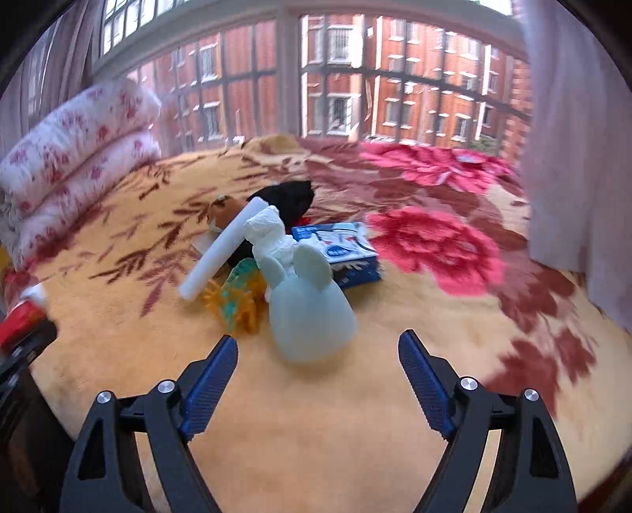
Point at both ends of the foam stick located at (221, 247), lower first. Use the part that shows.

(185, 299) and (261, 198)

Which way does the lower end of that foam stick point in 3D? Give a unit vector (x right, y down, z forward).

x=-0.59, y=0.79, z=-0.18

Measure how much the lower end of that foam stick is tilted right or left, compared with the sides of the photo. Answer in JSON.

{"direction": "left", "degrees": 37}

